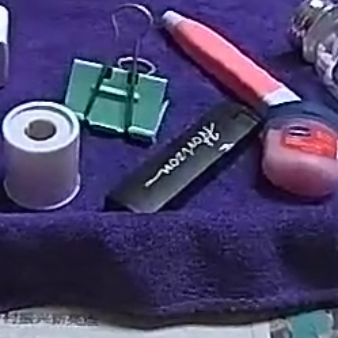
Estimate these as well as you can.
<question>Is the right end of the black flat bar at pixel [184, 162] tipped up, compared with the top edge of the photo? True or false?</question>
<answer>true</answer>
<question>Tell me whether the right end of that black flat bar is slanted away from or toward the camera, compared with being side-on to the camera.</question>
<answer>away</answer>
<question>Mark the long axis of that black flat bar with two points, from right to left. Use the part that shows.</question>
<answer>[253, 108] and [116, 216]</answer>
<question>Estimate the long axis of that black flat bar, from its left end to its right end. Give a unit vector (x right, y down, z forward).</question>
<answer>x=0.64, y=-0.50, z=0.58</answer>
